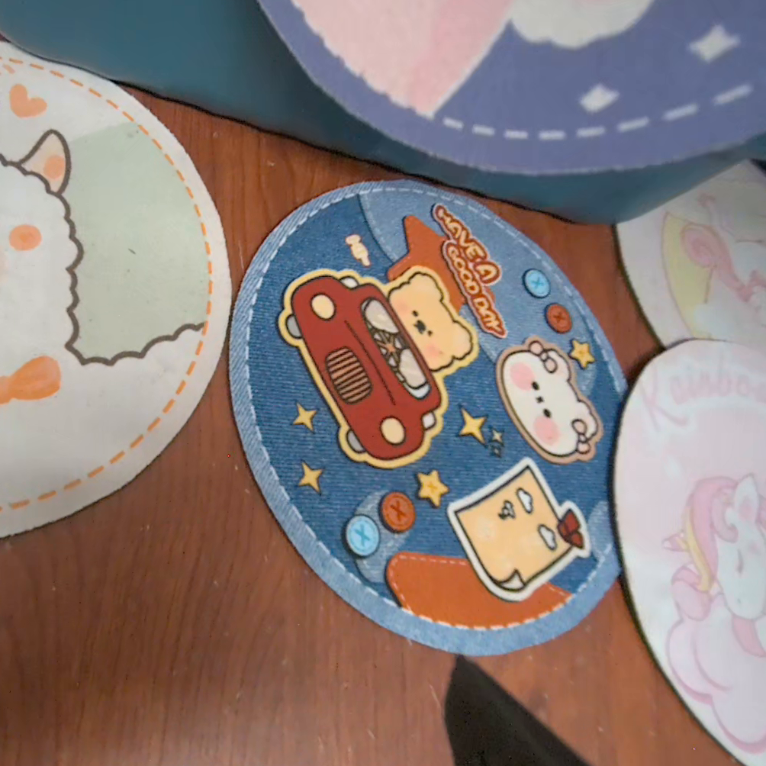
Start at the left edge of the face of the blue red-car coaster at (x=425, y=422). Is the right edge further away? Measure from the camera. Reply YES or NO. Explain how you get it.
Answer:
Normal (right, down, forward): x=0.52, y=-0.31, z=-0.79
Result: YES
